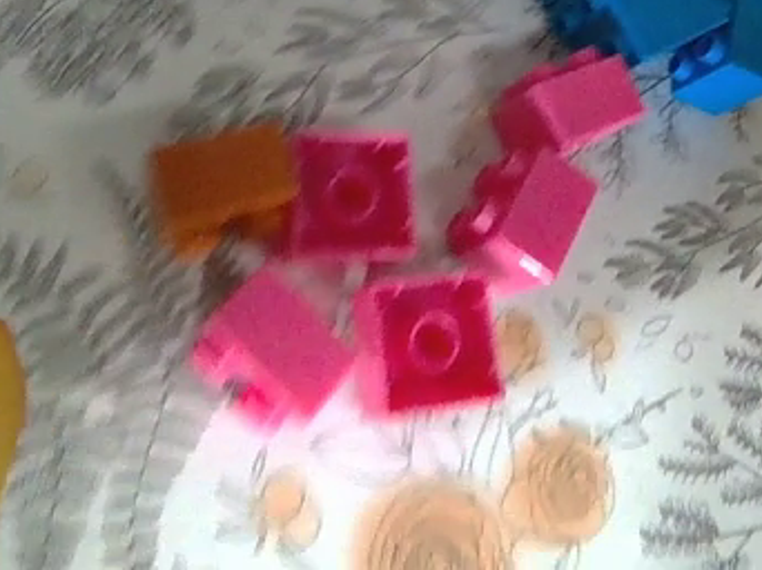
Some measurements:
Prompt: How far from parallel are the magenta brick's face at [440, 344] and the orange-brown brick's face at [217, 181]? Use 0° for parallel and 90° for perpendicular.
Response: 2 degrees

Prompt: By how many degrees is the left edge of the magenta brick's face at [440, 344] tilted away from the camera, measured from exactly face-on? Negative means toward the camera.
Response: -20

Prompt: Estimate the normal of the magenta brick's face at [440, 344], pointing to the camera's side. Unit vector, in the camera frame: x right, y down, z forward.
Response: x=0.28, y=-0.13, z=-0.95

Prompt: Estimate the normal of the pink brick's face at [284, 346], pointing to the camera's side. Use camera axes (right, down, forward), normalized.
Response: x=0.30, y=-0.11, z=-0.95

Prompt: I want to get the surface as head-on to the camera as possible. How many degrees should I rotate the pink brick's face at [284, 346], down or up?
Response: turn it 3 degrees down

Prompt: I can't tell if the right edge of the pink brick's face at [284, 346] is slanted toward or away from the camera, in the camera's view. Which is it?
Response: away

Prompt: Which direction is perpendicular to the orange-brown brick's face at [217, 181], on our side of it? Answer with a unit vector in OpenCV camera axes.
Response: x=0.31, y=-0.12, z=-0.94

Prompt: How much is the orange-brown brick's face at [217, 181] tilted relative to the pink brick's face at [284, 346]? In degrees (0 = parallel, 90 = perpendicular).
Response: 1 degree

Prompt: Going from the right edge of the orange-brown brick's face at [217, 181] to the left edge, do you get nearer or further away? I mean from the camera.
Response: nearer

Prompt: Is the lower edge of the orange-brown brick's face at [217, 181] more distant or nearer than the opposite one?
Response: nearer

